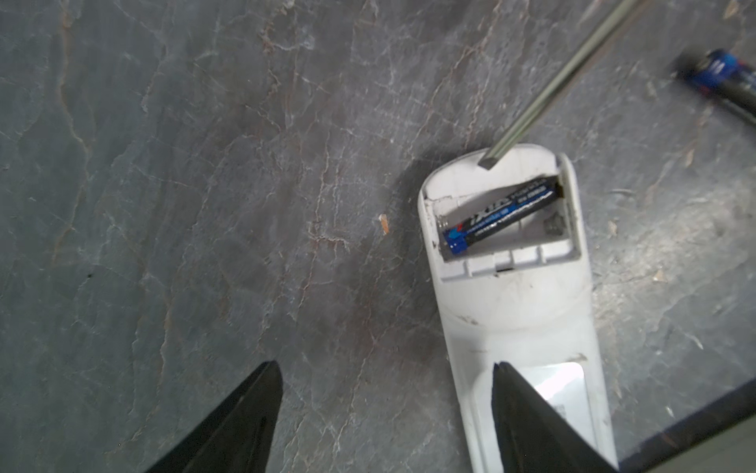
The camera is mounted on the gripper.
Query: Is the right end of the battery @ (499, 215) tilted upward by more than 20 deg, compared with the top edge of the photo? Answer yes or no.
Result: yes
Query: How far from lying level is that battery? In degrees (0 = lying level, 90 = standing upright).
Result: 4 deg
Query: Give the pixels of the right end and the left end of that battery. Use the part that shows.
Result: (559, 180) and (447, 245)
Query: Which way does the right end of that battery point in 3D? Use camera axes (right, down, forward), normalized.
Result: x=0.80, y=-0.49, z=-0.34
